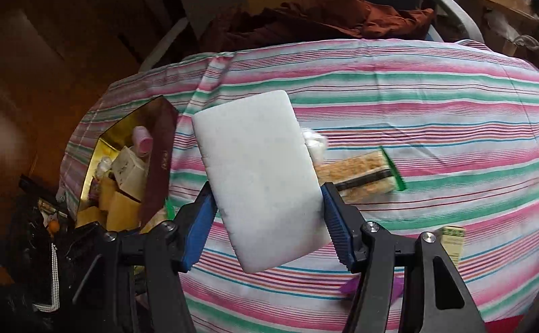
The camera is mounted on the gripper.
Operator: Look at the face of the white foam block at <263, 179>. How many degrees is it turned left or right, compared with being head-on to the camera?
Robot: 8° right
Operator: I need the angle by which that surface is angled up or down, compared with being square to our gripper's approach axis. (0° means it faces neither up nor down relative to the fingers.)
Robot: 28° up
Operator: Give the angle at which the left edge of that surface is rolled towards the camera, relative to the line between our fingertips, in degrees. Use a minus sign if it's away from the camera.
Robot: 9
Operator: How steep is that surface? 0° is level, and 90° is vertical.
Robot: 34°
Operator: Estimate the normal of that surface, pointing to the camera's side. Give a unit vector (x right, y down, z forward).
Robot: [0.16, -0.06, -0.99]
